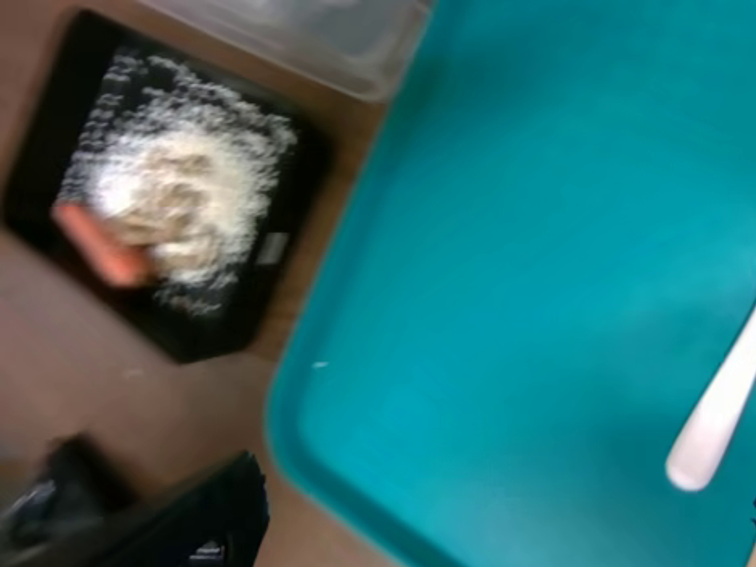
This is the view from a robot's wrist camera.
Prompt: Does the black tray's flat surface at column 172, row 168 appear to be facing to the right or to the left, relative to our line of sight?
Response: To the left

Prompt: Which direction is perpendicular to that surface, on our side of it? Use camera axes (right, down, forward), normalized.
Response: [-0.54, -0.15, -0.83]

